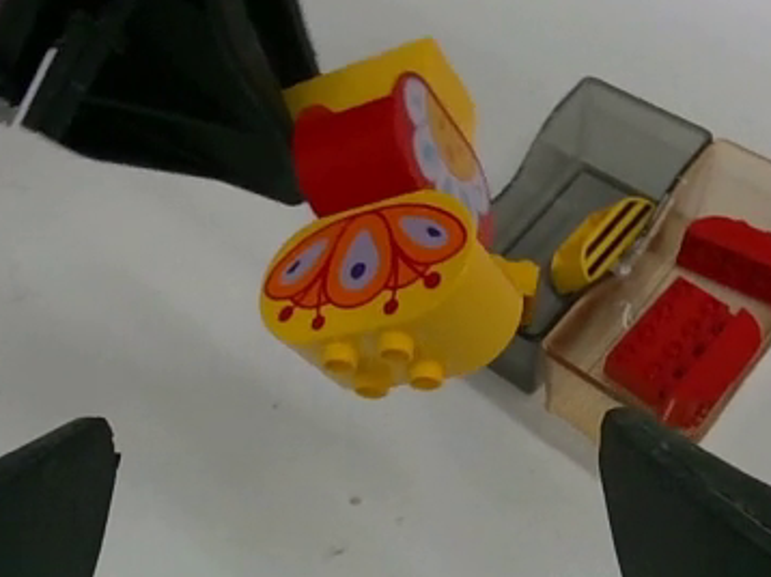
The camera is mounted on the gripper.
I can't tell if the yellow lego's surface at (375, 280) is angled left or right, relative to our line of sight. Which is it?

Left.

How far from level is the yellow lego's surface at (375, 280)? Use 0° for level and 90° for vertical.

23°.

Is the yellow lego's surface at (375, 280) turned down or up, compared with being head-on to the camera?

Up.

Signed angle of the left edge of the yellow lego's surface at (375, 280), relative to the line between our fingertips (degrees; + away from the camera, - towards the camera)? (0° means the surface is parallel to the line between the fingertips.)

29

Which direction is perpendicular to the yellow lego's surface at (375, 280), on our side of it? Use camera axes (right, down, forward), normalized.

(-0.49, -0.47, -0.73)

